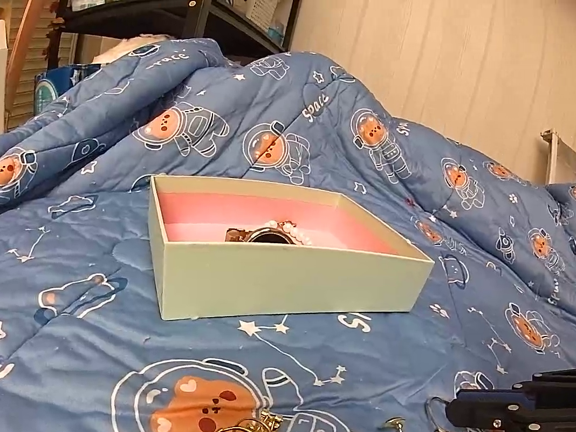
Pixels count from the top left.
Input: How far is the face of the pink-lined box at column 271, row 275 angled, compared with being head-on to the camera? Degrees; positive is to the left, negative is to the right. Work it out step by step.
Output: Normal (right, down, forward): x=0.39, y=0.36, z=-0.85
Result: -24
